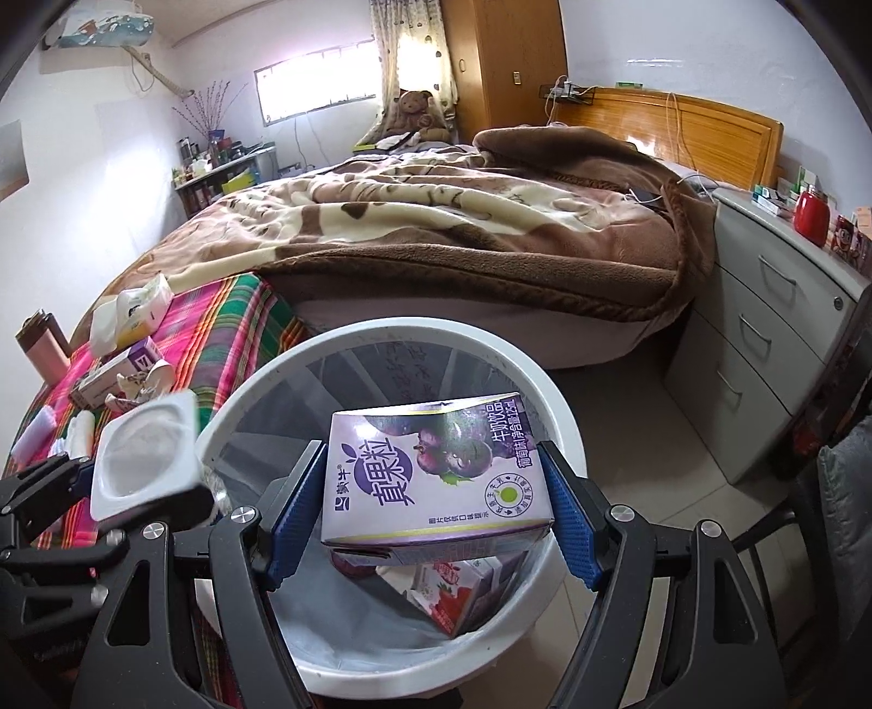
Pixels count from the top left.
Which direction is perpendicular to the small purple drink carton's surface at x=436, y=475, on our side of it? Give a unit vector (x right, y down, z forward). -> x=-0.05, y=-0.68, z=-0.73
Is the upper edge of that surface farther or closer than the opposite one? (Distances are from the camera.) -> Farther
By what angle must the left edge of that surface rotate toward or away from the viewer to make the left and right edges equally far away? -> Turn it toward the viewer by 3 deg
